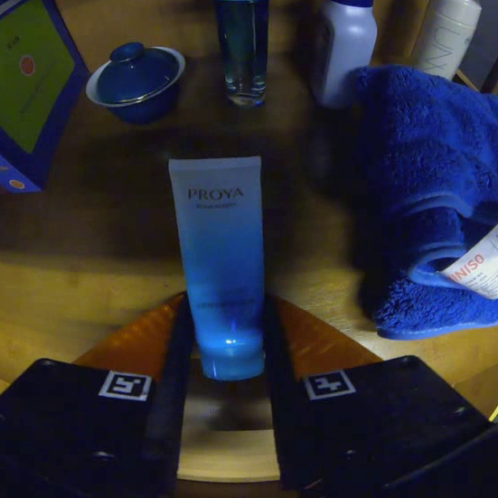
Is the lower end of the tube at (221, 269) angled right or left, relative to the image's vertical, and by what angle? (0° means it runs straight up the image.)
7° right

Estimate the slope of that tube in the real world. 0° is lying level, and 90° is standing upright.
37°

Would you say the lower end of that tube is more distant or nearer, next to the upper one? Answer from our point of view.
more distant

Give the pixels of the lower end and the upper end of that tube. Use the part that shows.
(235, 380) and (208, 156)

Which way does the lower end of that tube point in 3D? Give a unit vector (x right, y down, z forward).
[0.07, 0.93, 0.36]

